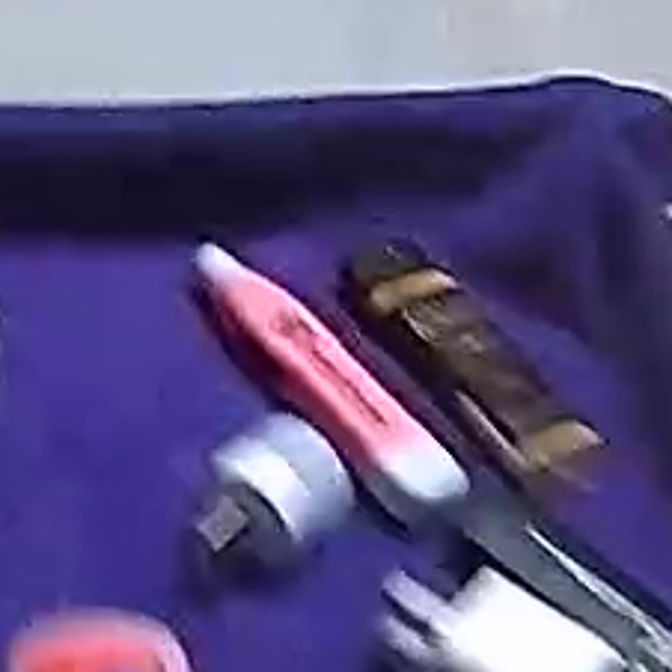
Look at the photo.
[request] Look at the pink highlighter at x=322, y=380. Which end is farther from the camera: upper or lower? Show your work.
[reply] Ends: upper x=195, y=250; lower x=448, y=511
Axis, lower to upper (right, down, forward): [-0.58, -0.58, 0.57]
Result: upper
